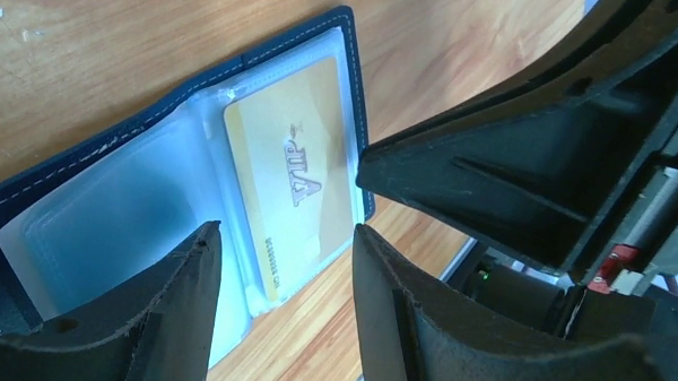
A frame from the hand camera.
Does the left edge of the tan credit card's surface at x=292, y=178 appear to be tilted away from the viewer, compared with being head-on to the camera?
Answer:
no
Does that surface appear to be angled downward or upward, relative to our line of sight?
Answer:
downward
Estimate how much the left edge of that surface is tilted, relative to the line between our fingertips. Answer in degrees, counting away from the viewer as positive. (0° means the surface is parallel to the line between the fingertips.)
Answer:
-46
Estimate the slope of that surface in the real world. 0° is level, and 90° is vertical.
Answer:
1 deg
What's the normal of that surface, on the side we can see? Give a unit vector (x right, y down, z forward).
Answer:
x=0.78, y=0.27, z=-0.56
